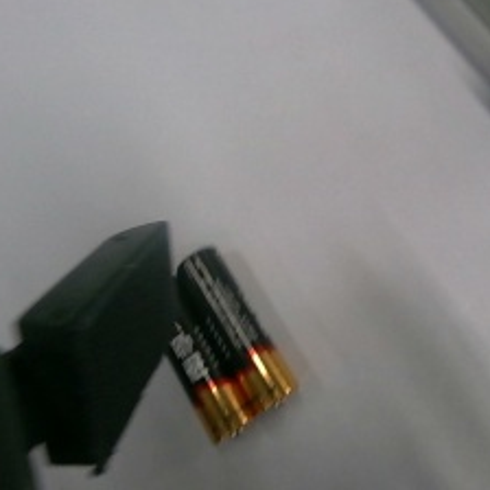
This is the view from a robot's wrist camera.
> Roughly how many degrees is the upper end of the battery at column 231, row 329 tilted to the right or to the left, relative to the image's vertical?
Left by 34 degrees
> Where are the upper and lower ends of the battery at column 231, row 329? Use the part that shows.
column 184, row 258 and column 280, row 402
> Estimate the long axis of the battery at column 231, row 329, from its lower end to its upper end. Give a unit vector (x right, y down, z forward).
(-0.55, -0.80, 0.25)
